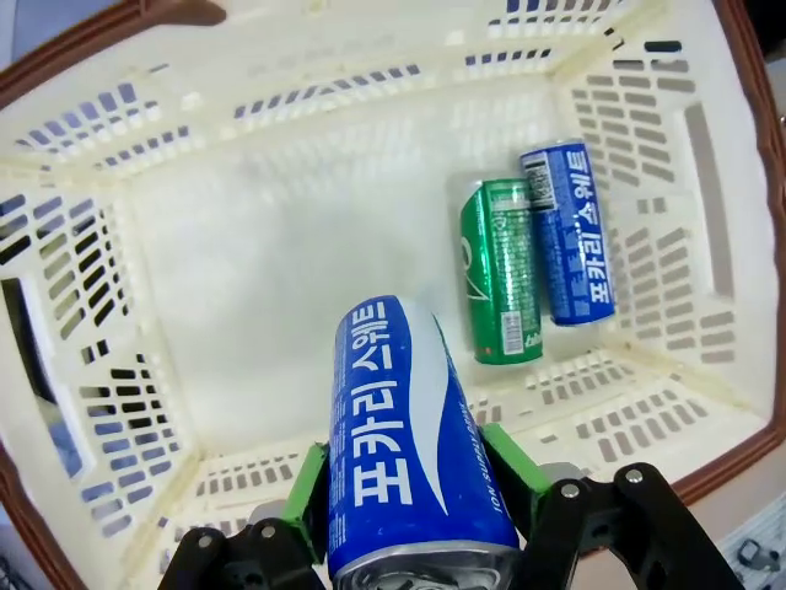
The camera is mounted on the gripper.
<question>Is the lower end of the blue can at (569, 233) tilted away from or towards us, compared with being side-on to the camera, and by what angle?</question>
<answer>4 degrees away</answer>
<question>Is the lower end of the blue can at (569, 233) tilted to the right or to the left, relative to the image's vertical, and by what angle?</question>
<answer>11 degrees right</answer>
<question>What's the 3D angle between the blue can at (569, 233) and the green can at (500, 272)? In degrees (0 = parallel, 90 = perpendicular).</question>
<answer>6 degrees</answer>
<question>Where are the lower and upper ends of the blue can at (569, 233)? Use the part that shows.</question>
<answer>(583, 323) and (550, 143)</answer>
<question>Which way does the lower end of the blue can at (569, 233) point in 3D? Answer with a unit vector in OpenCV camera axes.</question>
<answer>(0.22, 0.97, 0.13)</answer>
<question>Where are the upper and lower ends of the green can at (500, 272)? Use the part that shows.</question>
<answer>(490, 180) and (507, 363)</answer>
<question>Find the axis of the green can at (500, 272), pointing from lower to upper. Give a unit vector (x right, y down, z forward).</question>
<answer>(-0.12, -0.98, -0.15)</answer>
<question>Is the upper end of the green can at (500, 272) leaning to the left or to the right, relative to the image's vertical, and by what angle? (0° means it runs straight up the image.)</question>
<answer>5 degrees left</answer>
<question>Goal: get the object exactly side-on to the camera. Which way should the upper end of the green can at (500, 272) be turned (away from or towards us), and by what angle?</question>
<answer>turn it 7 degrees away from us</answer>
